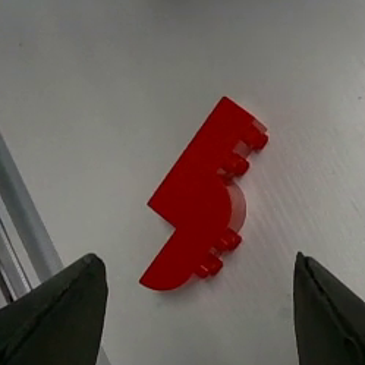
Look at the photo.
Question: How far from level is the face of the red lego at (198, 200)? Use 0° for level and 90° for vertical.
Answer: 3 deg

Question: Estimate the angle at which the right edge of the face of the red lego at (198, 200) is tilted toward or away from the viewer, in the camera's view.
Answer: toward by 15 deg

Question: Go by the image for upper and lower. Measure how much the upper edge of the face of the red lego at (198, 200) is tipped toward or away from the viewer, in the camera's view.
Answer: away by 1 deg

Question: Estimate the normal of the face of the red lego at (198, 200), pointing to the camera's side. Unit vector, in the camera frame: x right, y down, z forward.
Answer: (-0.29, -0.05, -0.96)

